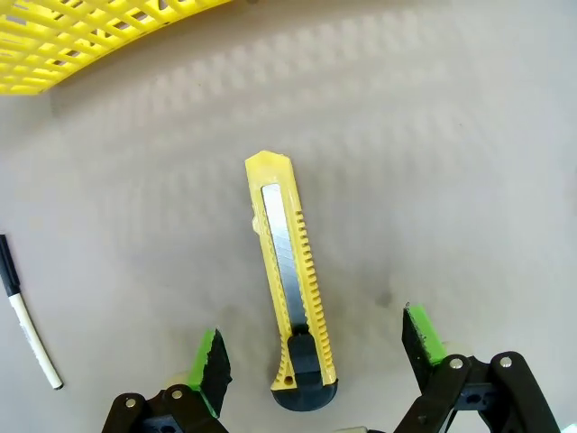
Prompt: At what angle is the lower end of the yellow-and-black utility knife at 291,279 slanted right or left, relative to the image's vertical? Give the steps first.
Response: Ends: lower 318,408; upper 265,150
Result: right by 12 deg

